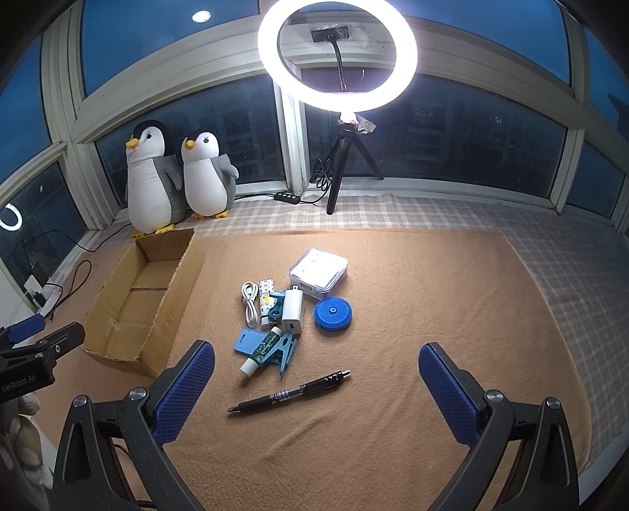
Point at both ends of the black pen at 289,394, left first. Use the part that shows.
227,411 and 351,372
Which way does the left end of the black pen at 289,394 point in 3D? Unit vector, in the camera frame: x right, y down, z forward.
(-0.94, 0.27, -0.21)
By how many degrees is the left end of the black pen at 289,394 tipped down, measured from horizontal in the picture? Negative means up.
17
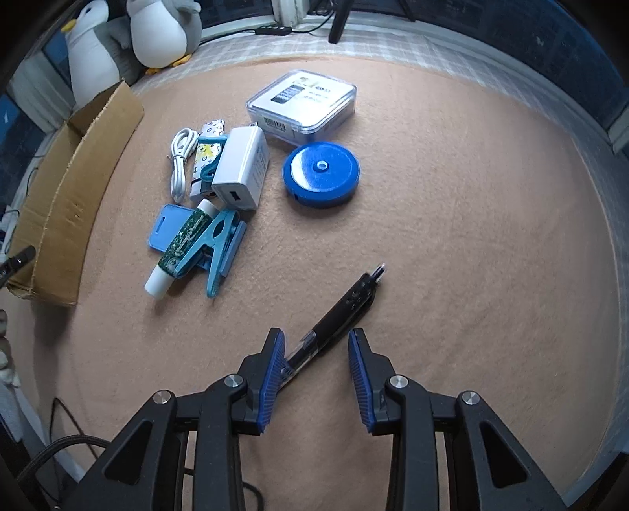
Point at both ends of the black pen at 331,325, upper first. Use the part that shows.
387,266 and 274,381
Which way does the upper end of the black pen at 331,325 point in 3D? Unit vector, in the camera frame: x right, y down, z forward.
(0.70, -0.69, 0.18)
